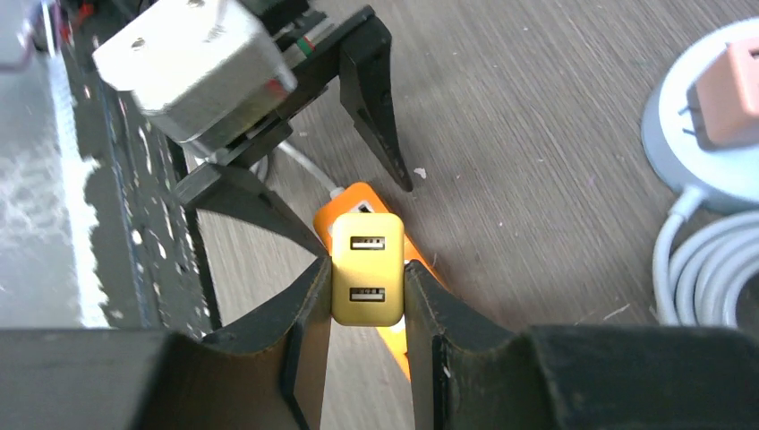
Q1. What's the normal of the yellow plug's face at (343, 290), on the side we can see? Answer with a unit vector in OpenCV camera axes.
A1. x=-0.04, y=-0.07, z=-1.00

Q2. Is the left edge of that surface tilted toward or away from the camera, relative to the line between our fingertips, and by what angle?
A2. Away from the camera by 3°

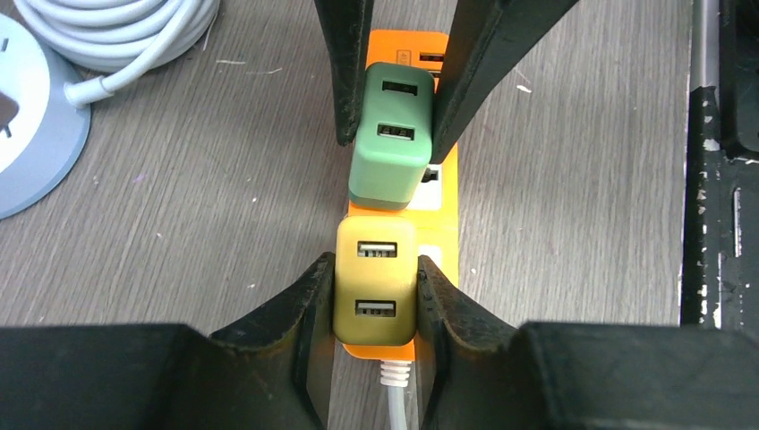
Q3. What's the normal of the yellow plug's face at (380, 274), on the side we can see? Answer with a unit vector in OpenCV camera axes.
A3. x=0.03, y=-0.20, z=-0.98

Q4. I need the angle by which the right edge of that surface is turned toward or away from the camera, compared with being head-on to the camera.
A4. Away from the camera by 2°

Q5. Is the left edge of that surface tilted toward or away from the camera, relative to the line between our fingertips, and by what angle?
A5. Toward the camera by 2°

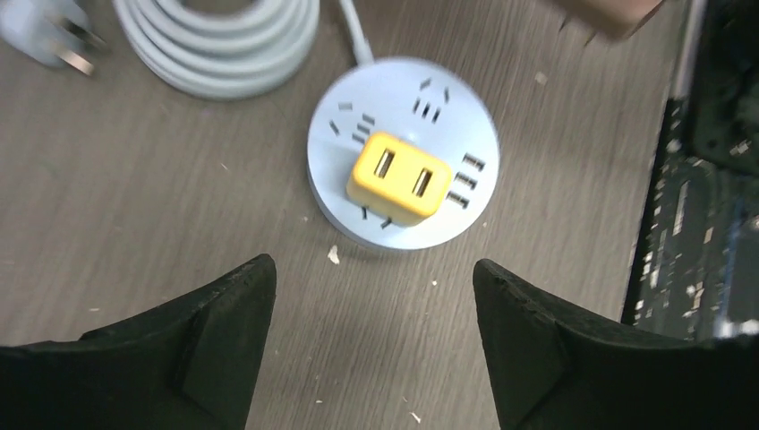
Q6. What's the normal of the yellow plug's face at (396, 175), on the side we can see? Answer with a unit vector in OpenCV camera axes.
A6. x=0.14, y=-0.13, z=-0.98

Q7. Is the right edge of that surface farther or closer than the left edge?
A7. Farther

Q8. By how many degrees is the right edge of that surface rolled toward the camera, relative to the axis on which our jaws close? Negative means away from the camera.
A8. -8

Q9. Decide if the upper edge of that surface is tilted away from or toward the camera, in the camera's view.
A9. Away from the camera

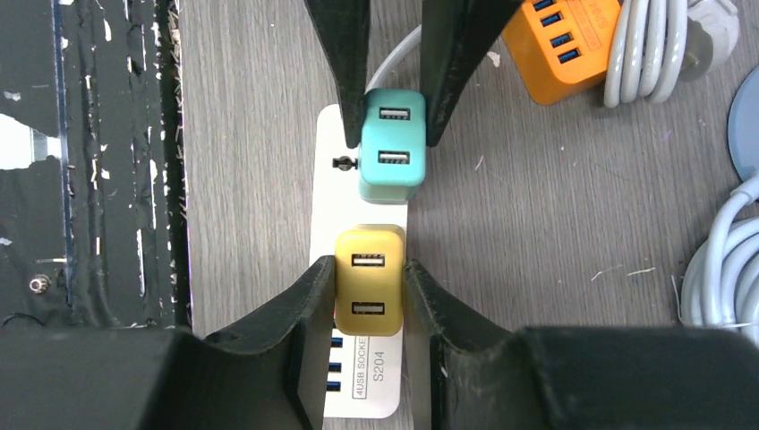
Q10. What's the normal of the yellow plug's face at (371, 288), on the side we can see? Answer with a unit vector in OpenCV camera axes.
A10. x=-0.04, y=0.04, z=-1.00

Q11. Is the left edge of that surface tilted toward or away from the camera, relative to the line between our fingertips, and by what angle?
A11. Away from the camera by 3°

